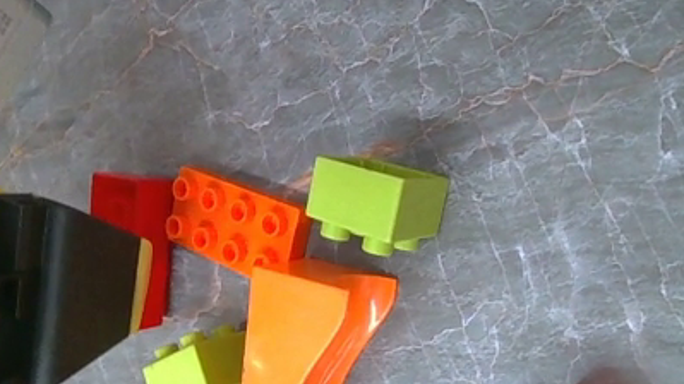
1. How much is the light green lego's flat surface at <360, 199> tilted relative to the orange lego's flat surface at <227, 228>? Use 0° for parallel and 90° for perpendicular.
2 degrees.
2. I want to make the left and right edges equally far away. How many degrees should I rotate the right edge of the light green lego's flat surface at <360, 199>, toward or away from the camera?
Turn it 32 degrees away from the camera.
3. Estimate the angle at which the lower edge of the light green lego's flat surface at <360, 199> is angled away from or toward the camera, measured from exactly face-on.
3 degrees away from the camera.
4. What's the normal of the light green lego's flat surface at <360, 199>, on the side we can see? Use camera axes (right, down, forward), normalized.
[-0.56, 0.03, -0.83]
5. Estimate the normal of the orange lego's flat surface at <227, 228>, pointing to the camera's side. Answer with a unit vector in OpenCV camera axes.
[-0.55, -0.01, -0.84]
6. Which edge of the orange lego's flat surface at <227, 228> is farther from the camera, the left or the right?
The left edge.
